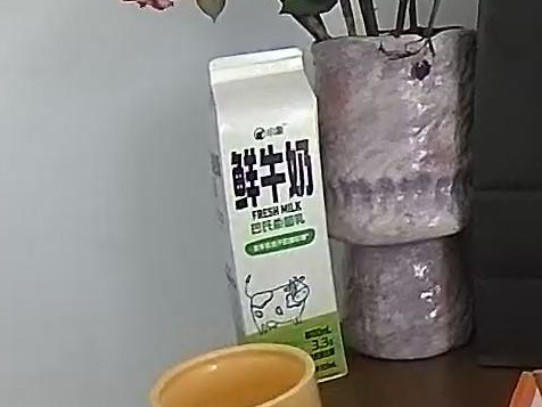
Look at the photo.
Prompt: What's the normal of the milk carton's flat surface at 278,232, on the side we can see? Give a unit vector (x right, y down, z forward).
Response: x=0.19, y=0.13, z=-0.97

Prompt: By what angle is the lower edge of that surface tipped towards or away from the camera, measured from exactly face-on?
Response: away by 10°

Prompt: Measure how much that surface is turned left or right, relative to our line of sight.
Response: right by 12°

